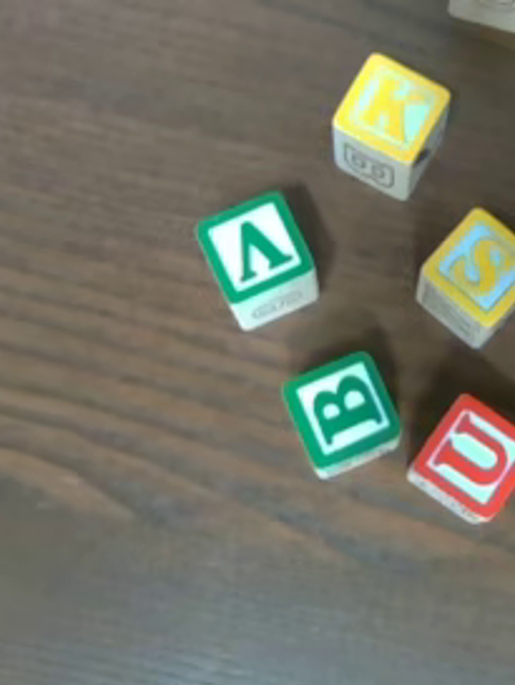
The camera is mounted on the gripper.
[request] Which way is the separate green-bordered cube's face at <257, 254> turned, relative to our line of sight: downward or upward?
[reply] up
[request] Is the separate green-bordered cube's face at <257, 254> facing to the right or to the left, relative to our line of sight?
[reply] left
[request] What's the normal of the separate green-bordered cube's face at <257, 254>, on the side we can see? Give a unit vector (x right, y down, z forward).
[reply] x=-0.14, y=-0.24, z=-0.96
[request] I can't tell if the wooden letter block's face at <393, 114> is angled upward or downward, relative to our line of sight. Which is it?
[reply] up
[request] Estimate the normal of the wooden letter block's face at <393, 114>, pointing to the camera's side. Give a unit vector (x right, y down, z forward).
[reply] x=-0.15, y=-0.21, z=-0.97
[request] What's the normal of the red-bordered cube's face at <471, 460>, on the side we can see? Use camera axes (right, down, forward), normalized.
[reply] x=-0.15, y=-0.24, z=-0.96
